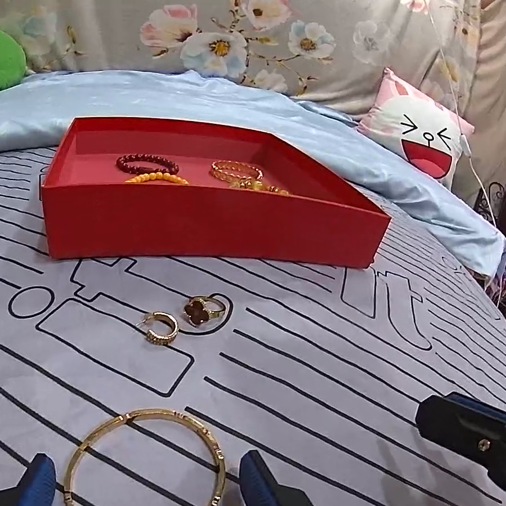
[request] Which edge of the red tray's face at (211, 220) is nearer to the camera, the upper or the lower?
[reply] The upper edge.
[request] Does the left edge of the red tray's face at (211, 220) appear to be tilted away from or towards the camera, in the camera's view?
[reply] Towards the camera.
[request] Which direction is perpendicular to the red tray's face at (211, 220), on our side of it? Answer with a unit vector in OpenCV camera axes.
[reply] (0.32, 0.57, -0.76)
